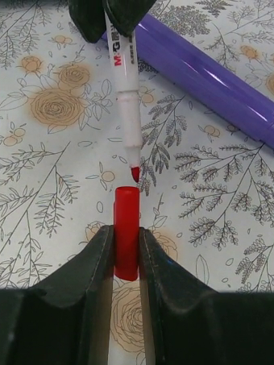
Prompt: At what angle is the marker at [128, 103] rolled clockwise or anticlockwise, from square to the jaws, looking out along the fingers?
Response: anticlockwise by 8 deg

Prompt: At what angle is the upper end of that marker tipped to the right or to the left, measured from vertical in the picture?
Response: to the left by 7 deg

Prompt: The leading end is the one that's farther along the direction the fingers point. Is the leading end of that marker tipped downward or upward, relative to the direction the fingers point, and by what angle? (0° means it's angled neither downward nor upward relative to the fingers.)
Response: upward by 62 deg

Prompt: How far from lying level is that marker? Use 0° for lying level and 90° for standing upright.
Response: 49 deg

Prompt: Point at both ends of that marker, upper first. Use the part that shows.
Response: [117, 13] and [138, 182]

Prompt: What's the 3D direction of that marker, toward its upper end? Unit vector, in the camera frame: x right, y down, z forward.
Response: x=-0.12, y=-0.94, z=-0.33

